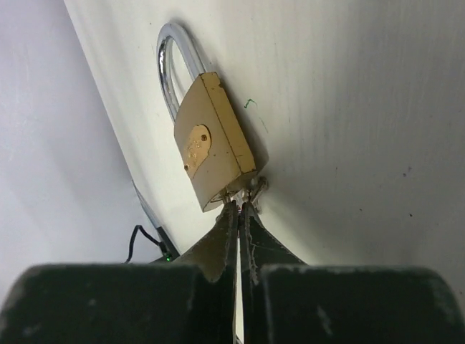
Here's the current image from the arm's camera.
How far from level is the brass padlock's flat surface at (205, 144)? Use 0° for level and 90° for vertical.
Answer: 16°
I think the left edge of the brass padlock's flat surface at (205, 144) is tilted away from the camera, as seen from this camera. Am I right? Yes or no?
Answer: yes
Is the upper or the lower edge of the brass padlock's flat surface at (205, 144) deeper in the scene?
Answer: lower
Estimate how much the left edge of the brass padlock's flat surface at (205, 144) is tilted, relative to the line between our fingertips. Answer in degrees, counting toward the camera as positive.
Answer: -52
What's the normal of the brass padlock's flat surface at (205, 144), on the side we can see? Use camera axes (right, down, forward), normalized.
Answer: [-0.81, 0.18, -0.56]
